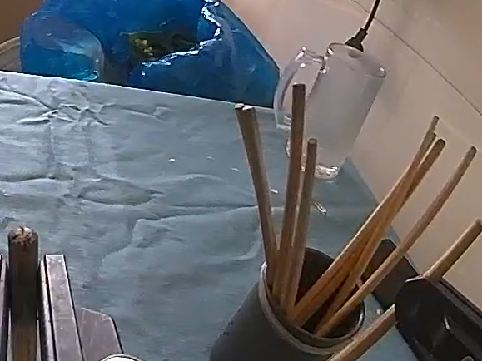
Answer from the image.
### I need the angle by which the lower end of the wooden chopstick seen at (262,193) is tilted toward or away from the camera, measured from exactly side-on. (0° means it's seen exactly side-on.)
away by 29°

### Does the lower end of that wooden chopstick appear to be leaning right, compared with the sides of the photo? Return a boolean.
true

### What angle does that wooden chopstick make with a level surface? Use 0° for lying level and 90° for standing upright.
56°

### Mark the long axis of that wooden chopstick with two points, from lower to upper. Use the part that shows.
(274,283) and (244,104)

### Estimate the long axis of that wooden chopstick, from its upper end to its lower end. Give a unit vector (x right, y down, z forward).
x=0.19, y=0.88, z=0.44

